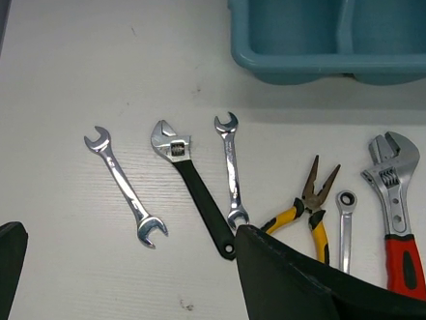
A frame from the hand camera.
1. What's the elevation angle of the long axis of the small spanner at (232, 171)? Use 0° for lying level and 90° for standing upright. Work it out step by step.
Ends: upper (225, 113); lower (239, 229)
Axis, lower to upper (right, down, forward): (-0.11, -0.94, 0.32)
Up: (0.07, -0.33, -0.94)
Result: 0°.
